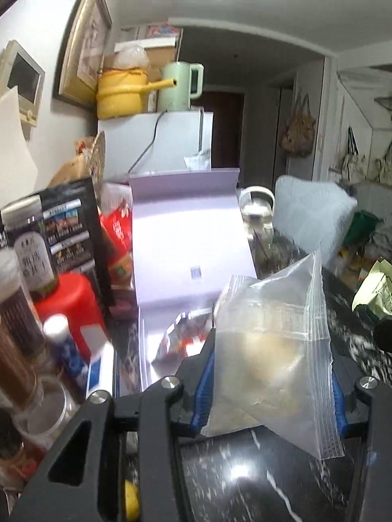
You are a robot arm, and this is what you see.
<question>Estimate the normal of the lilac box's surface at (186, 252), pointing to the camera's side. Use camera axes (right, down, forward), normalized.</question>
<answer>[0.04, -0.39, -0.92]</answer>
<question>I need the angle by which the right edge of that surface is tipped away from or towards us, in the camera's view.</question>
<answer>1 degree away</answer>
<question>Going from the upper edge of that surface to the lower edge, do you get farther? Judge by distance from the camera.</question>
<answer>no</answer>
